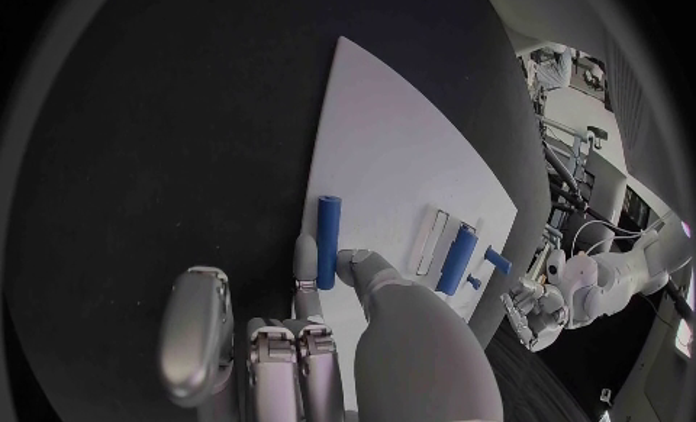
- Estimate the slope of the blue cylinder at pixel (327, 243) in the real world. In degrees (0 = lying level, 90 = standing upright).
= 0°.
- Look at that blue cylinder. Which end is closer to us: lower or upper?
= The upper end.
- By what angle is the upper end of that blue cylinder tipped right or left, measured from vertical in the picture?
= Right by 3°.
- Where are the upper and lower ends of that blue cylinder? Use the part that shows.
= (329, 196) and (325, 289)
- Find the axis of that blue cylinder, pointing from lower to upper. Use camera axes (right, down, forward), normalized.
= x=0.10, y=-0.96, z=-0.25
